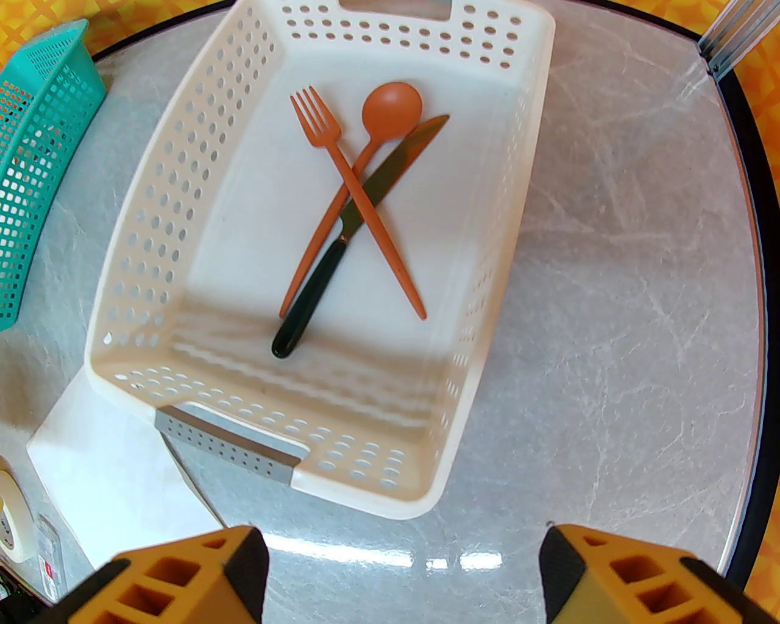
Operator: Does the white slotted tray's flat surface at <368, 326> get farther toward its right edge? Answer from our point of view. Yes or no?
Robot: No.
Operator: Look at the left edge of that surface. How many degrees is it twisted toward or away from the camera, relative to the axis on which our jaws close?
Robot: Away by 4°.
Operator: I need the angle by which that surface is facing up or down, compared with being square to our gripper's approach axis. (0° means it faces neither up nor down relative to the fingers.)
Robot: Up by 29°.
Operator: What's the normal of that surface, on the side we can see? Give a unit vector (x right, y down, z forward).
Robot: (-0.09, -0.08, -0.99)
